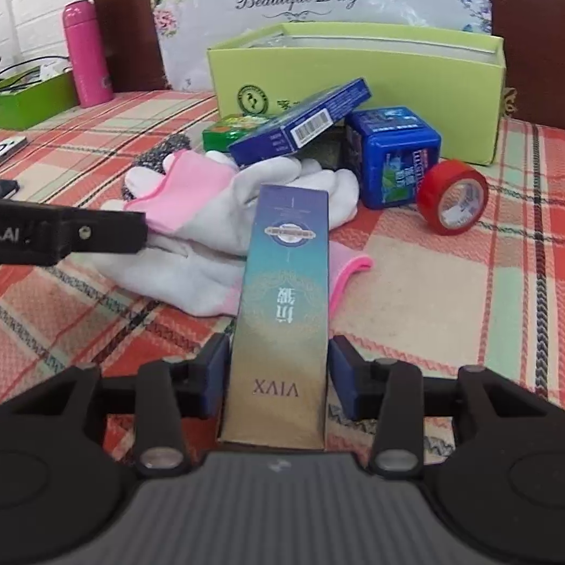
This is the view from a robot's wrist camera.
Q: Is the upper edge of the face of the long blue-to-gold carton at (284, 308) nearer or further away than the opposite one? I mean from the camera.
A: further away
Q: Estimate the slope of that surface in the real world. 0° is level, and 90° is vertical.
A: 10°
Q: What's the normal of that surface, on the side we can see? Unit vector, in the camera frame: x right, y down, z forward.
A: (0.02, -0.61, -0.79)
